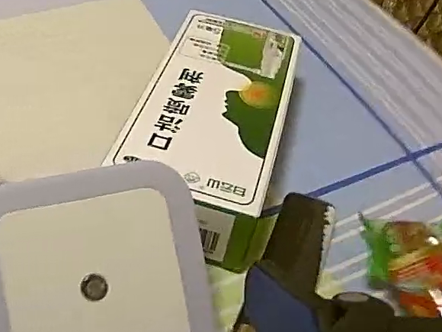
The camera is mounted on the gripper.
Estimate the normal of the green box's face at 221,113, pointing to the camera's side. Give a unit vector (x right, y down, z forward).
(0.16, -0.69, -0.71)

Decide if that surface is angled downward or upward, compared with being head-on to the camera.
Upward.

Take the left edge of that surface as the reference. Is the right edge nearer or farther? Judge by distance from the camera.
Farther.

